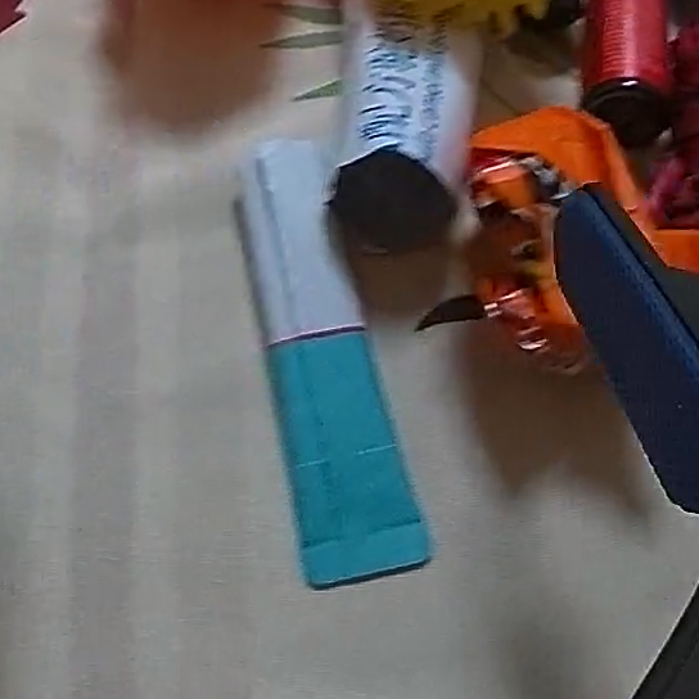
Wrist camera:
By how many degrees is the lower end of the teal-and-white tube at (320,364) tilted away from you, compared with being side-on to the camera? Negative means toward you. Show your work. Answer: Ends: lower (378,579); upper (264,145)
Axis, upper to lower (right, down, forward): (0.26, 0.95, -0.18)
Result: -11
